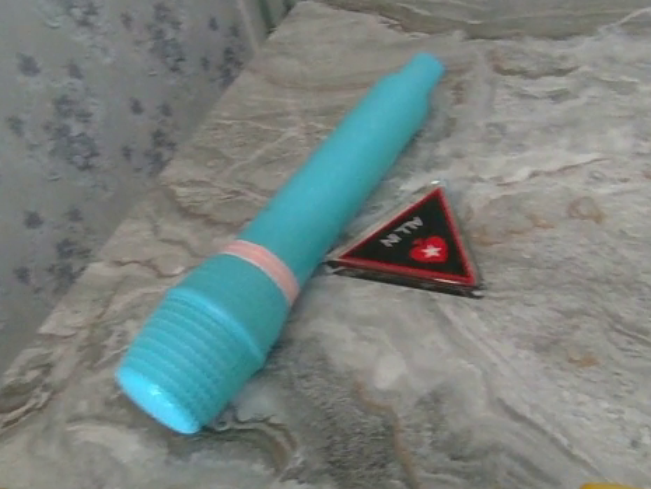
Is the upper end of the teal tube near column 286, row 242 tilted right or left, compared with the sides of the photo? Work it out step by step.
Ends: upper column 436, row 58; lower column 147, row 413
Result: right

